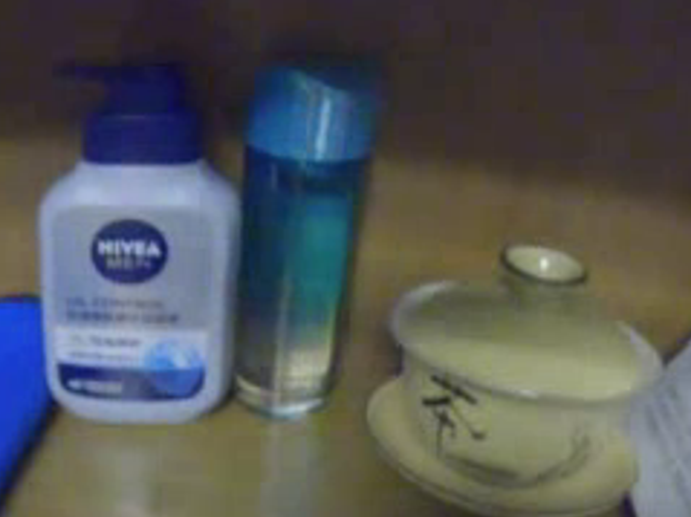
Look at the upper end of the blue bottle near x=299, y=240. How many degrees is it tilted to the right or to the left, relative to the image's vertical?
5 deg right.
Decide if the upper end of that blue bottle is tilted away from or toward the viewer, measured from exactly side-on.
Toward.
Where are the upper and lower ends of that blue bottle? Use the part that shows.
x=317, y=66 and x=284, y=417
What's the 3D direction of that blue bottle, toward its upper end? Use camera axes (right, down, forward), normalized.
x=0.09, y=-0.92, z=-0.38
